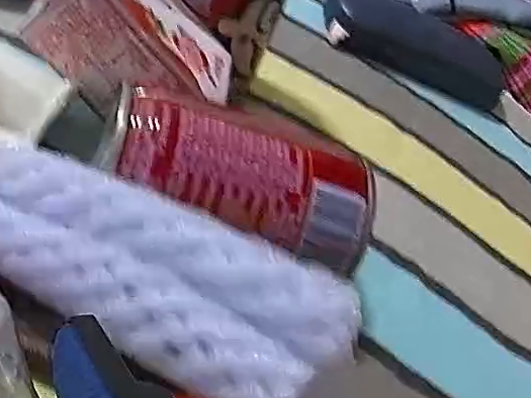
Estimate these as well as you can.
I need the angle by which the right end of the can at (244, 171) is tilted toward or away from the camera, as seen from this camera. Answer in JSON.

{"direction": "away", "degrees": 14}

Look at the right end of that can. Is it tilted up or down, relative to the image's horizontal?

Down.

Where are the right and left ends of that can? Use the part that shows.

(374, 228) and (110, 119)

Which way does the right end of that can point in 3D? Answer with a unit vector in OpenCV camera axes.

[0.89, 0.35, 0.28]

